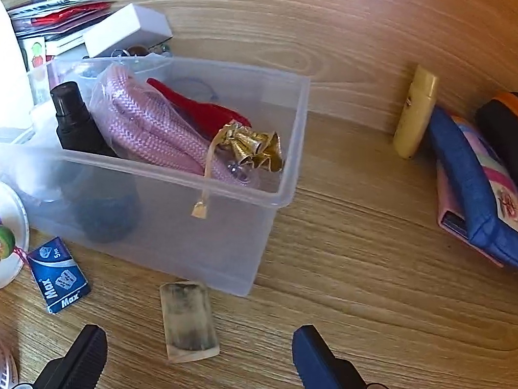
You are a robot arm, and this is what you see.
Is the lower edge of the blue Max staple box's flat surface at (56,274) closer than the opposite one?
Yes
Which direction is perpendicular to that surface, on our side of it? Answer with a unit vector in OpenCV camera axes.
(0.14, -0.77, -0.62)
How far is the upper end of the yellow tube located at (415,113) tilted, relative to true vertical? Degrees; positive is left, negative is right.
0
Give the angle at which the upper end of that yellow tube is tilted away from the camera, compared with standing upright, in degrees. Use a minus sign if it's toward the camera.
-1
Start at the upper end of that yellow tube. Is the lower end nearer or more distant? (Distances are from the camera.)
More distant
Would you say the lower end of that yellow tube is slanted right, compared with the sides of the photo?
No
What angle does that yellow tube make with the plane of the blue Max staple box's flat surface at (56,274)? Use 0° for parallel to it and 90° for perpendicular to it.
88°
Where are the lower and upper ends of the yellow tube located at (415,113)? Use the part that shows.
(399,156) and (429,69)
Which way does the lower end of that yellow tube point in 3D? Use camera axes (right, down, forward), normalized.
(-0.12, 0.76, 0.64)
